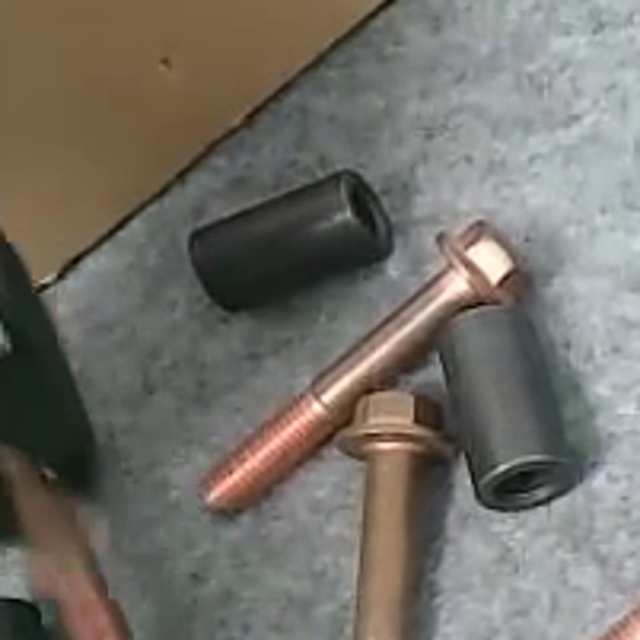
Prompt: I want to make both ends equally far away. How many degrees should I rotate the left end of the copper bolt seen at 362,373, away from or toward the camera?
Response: Turn it toward the camera by 15 degrees.

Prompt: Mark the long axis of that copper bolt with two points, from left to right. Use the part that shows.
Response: 210,510 and 505,244

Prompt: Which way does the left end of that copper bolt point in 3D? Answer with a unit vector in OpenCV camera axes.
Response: x=-0.69, y=0.68, z=0.25

